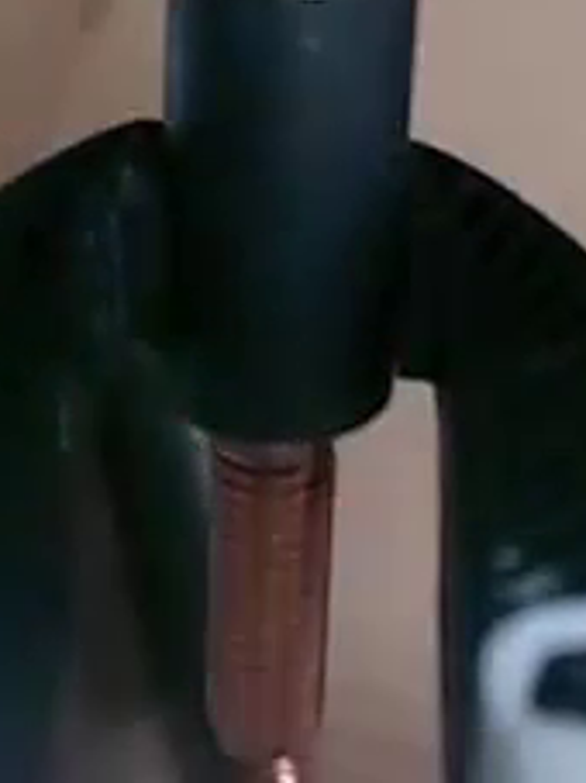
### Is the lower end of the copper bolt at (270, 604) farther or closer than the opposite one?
farther

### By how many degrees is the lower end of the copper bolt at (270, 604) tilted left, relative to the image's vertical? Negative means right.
2

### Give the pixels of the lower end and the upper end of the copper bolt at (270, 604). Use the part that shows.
(265, 778) and (275, 443)

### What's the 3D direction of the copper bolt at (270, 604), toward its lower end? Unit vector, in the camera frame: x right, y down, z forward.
(-0.02, 0.81, 0.58)

